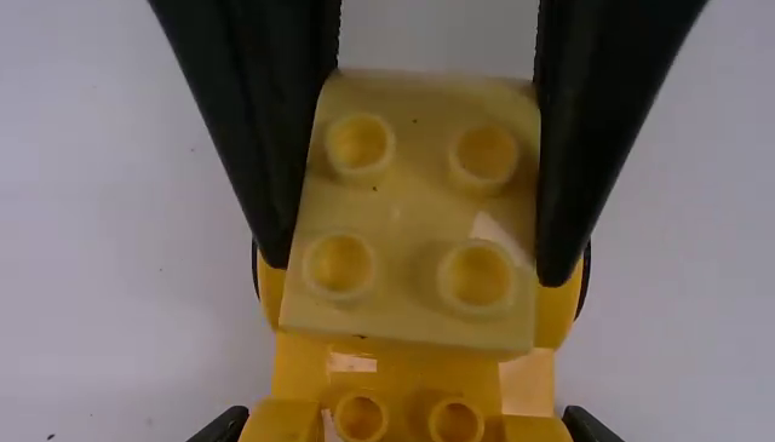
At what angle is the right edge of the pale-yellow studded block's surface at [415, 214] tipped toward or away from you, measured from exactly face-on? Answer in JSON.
{"direction": "toward", "degrees": 2}
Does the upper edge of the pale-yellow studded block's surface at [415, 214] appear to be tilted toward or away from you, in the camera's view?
Away
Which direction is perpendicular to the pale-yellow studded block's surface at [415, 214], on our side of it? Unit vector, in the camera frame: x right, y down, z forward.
(-0.09, -0.19, -0.98)
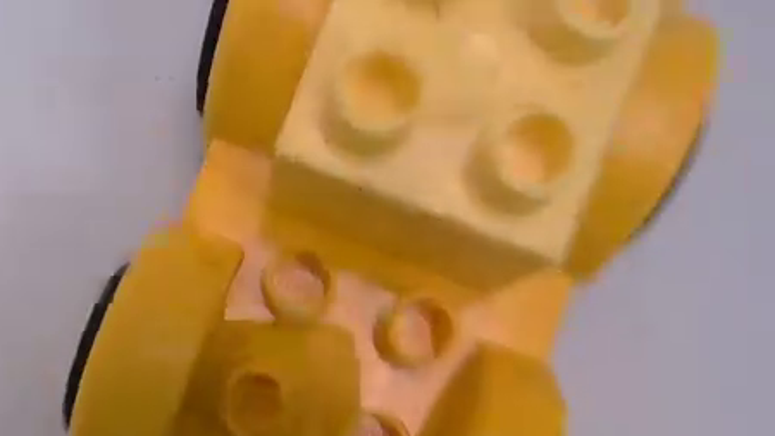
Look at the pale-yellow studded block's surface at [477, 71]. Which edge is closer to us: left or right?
Left
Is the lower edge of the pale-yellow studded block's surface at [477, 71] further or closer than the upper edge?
Closer
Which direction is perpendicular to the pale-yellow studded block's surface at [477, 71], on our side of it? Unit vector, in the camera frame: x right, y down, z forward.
(0.17, -0.21, -0.96)
